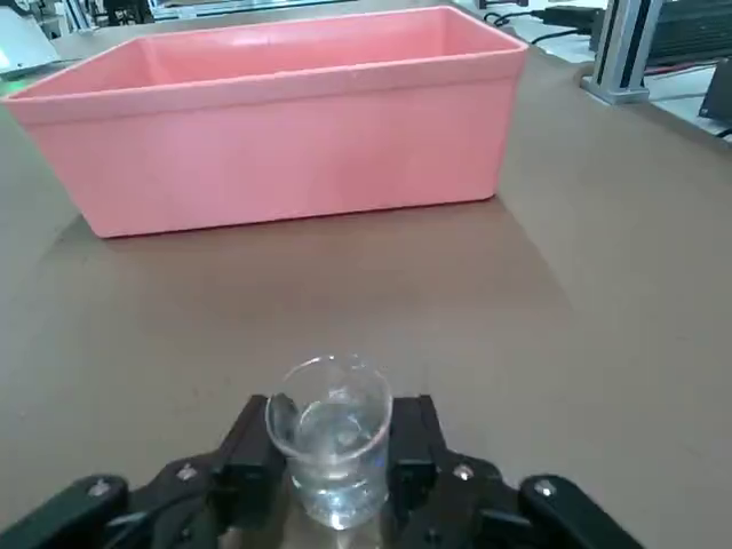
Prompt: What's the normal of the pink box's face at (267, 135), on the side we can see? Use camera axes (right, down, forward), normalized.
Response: (0.07, 0.66, -0.74)

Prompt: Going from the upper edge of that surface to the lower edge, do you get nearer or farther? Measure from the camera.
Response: Farther.

